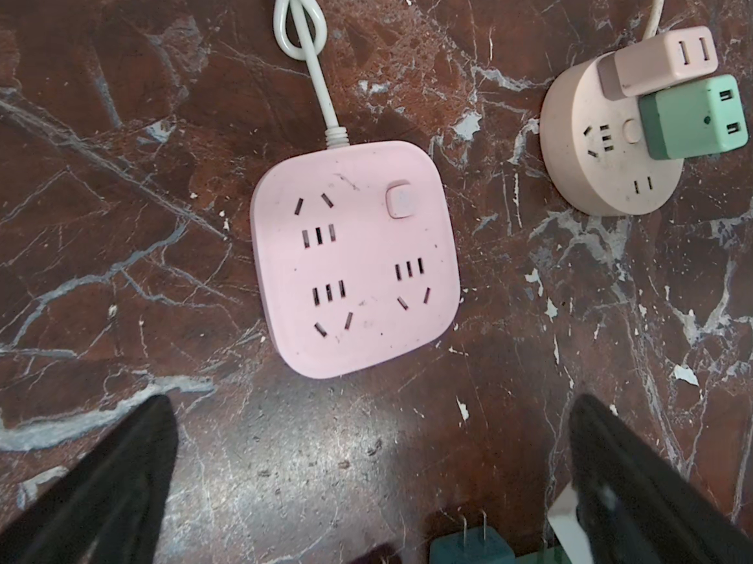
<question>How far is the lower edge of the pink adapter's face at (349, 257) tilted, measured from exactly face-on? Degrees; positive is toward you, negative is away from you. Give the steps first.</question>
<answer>Normal (right, down, forward): [0.35, 0.11, -0.93]
Result: -4</answer>
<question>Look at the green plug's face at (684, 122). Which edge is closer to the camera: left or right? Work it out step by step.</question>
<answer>Normal (right, down, forward): [-0.89, 0.35, -0.30]
Result: right</answer>
